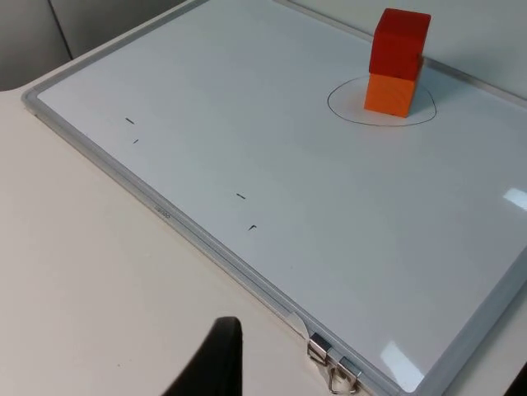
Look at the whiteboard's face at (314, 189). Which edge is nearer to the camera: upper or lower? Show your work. Normal (right, down, forward): (-0.06, -0.65, -0.76)
Result: Lower
